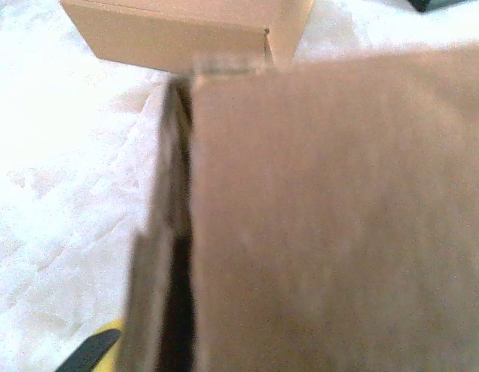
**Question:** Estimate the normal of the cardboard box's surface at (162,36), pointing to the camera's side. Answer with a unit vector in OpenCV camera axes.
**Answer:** x=-0.32, y=0.87, z=-0.38

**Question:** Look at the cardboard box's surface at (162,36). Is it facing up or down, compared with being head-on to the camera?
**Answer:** down

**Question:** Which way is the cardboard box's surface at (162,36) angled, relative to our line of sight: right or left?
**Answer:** left

